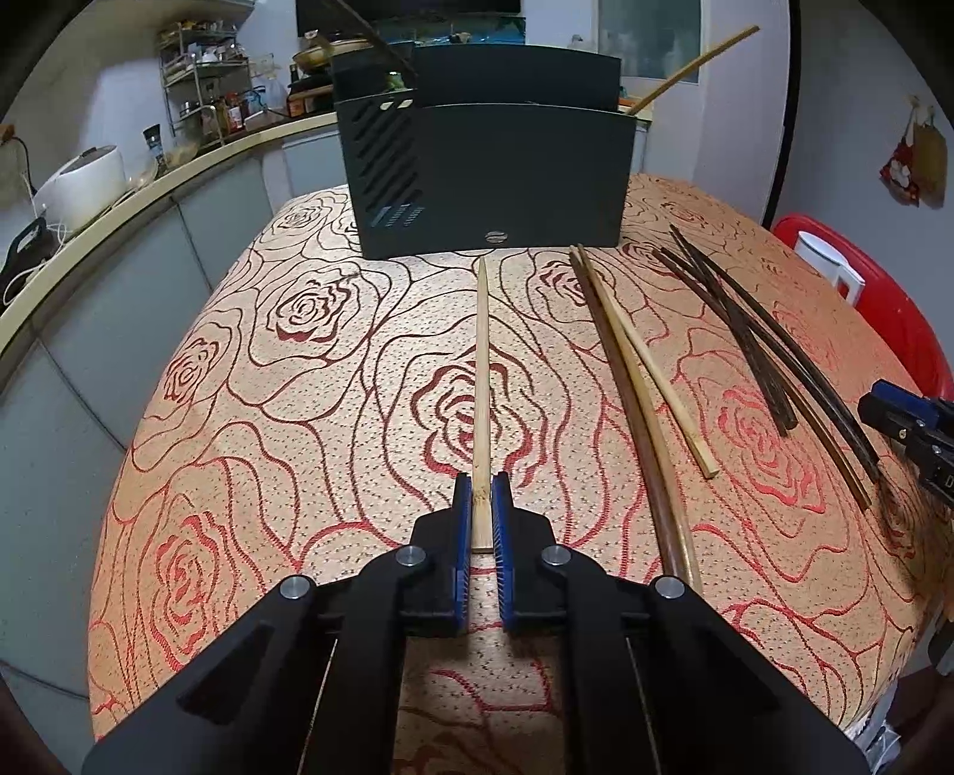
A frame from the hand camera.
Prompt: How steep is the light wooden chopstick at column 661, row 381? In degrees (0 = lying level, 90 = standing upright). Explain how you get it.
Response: Ends: lower column 712, row 477; upper column 601, row 289
Axis, upper to lower (right, down, forward): x=0.13, y=0.72, z=-0.68
Up: x=-0.02, y=-0.68, z=-0.73
Result: 0 degrees

